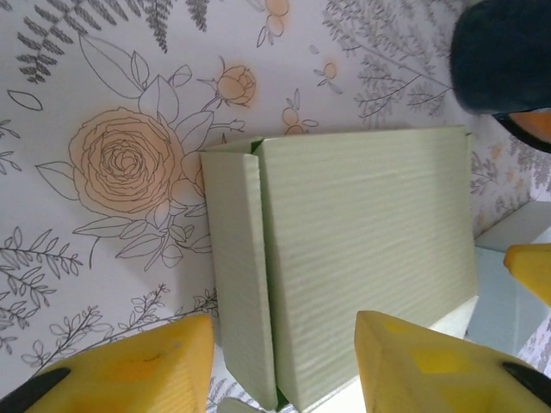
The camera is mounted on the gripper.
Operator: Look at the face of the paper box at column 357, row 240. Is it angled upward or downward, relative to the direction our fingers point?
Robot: Upward.
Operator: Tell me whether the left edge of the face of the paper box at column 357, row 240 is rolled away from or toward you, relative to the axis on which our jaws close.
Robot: Toward me.
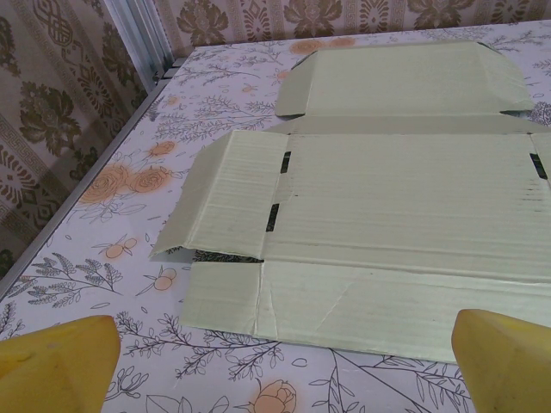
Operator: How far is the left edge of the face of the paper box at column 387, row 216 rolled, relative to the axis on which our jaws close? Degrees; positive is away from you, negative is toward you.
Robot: 7
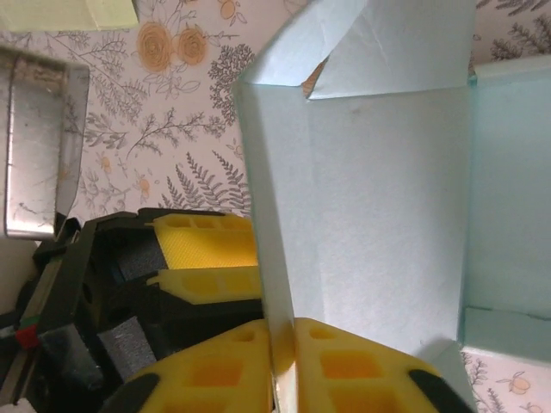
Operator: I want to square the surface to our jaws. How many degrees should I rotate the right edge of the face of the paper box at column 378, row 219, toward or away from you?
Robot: Turn it 41° toward me.
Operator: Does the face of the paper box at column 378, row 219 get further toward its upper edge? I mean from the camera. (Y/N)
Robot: N
